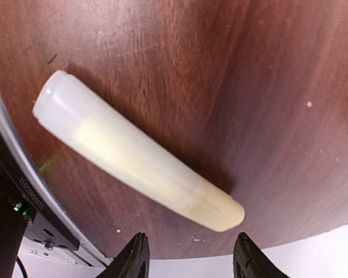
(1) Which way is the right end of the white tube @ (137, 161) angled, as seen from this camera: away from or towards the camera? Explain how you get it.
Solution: Ends: right (239, 224); left (42, 88)
Axis, left to right (right, down, forward): [0.70, 0.57, 0.43]
Result: Away
